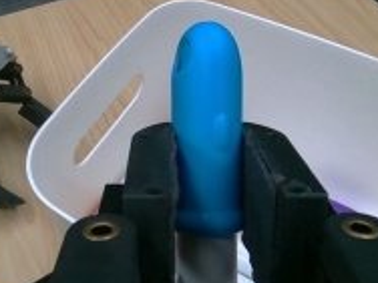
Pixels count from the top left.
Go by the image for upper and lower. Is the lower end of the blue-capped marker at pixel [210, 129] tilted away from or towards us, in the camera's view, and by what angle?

5° towards

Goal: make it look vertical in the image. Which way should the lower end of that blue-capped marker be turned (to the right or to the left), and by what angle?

Turn it 3° right

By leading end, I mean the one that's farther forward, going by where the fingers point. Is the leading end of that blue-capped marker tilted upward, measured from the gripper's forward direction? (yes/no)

Yes

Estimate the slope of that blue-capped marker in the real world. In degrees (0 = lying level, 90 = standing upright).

32°

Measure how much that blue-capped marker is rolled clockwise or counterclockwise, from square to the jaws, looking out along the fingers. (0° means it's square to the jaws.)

3° CW

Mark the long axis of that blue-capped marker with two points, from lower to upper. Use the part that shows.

[204, 236] and [215, 23]

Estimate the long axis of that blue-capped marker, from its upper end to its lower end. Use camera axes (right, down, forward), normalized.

[-0.06, 1.00, -0.05]

